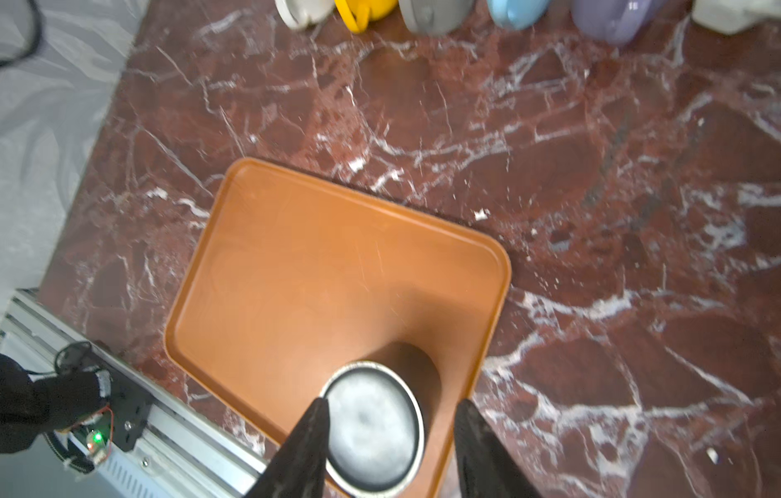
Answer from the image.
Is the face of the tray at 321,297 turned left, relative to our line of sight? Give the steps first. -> Normal (right, down, forward): x=-0.30, y=-0.18, z=-0.94
Result: Yep.
